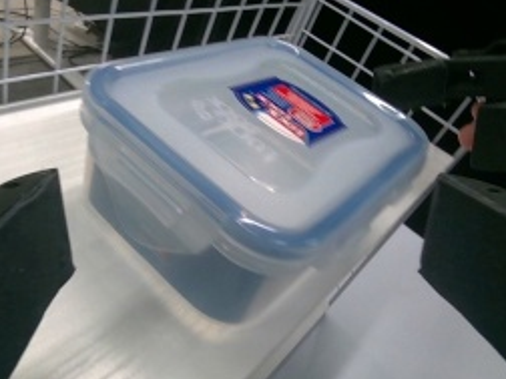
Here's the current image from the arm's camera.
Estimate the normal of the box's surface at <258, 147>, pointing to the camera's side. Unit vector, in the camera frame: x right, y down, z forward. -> [0.32, -0.70, -0.64]
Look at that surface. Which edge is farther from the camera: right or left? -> The right edge
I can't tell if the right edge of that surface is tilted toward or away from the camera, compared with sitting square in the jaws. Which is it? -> Away from the camera
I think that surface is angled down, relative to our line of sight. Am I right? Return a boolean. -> False
